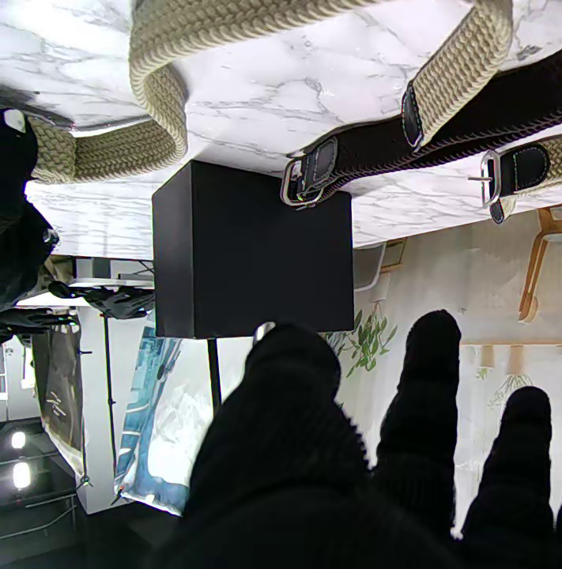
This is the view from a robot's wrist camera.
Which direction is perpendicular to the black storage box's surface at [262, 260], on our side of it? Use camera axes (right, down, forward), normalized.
[0.39, -0.03, -0.92]

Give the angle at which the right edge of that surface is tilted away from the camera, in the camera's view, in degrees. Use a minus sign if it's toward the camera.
21

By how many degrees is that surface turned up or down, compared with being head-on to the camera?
Up by 4°.

